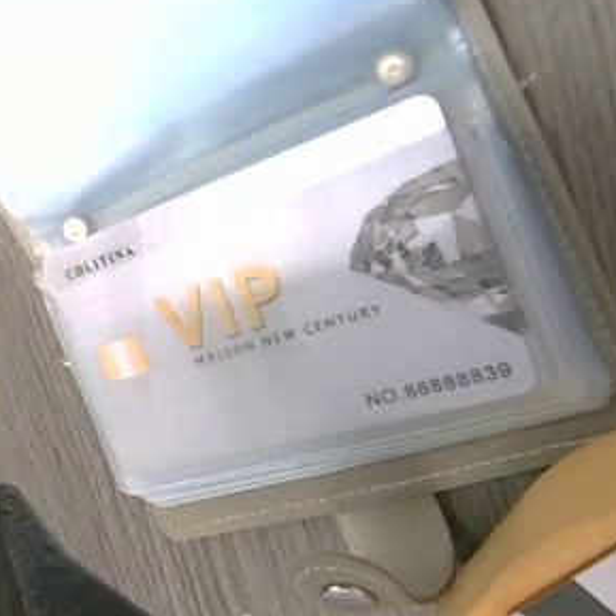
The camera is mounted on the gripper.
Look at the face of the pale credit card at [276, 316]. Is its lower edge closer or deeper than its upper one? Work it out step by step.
Normal (right, down, forward): (-0.26, 0.27, -0.93)
Result: Deeper.
